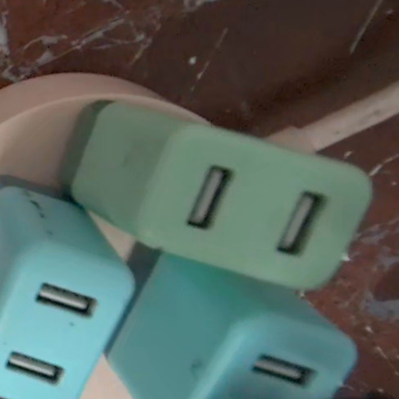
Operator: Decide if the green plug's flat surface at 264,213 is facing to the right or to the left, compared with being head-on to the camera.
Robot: to the right
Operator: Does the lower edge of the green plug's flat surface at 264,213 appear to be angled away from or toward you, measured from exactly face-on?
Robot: away from me
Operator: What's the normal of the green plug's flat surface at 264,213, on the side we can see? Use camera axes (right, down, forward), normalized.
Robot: [0.49, 0.28, -0.83]
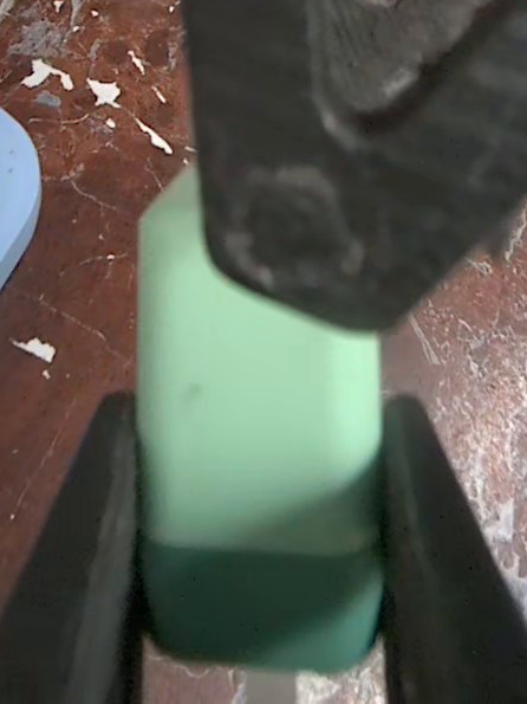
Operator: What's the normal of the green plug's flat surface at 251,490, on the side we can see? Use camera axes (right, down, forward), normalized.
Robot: [-0.07, 0.29, -0.95]
